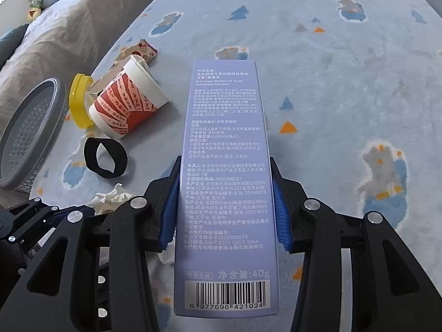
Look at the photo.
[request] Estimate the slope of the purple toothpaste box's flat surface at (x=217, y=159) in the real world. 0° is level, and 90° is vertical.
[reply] 13°
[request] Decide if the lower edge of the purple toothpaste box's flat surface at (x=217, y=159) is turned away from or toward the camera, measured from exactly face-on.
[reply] toward
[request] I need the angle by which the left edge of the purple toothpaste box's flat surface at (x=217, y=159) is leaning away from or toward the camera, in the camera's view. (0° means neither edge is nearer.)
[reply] away by 2°
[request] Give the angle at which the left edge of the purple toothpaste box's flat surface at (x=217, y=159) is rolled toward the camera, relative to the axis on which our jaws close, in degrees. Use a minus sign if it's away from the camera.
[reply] 0
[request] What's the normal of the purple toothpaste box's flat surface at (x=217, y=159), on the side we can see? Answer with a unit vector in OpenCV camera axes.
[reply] x=-0.01, y=-0.40, z=-0.92
